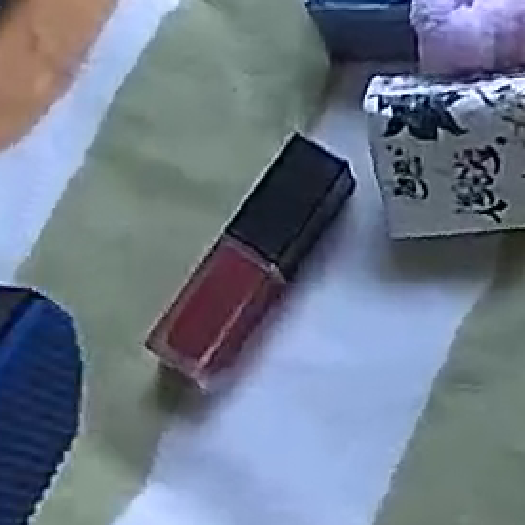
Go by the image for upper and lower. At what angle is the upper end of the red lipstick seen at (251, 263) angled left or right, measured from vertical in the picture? right by 36°
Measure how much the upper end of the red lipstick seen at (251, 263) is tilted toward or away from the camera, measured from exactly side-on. away from the camera by 5°
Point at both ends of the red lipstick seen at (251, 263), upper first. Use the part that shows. (330, 153) and (173, 373)
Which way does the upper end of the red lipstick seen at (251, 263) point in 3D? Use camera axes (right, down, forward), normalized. x=0.58, y=-0.81, z=0.09
